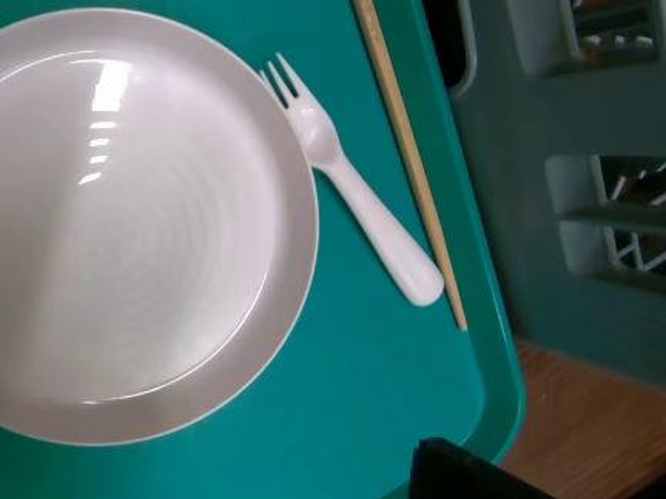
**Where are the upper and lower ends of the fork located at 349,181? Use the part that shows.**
267,61 and 432,302

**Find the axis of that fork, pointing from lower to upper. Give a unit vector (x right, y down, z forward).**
(-0.51, -0.72, -0.48)

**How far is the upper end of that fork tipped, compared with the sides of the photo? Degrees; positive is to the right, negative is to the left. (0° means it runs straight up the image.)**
-34

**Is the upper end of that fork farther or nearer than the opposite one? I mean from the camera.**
Nearer.

